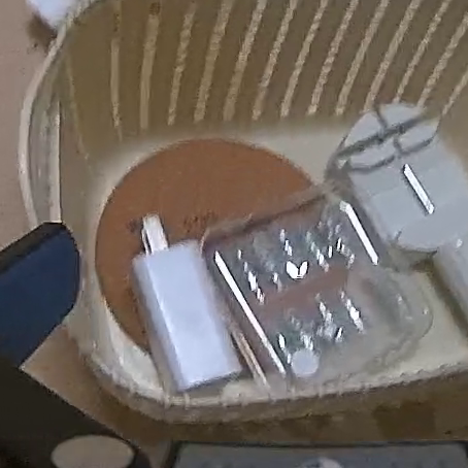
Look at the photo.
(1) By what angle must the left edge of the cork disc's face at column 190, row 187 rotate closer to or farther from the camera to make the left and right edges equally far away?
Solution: Turn it 5 deg farther from the camera.
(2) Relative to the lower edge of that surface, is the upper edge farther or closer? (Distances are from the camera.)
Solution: Farther.
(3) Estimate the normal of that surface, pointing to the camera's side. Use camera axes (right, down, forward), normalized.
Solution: (0.13, -0.35, -0.93)
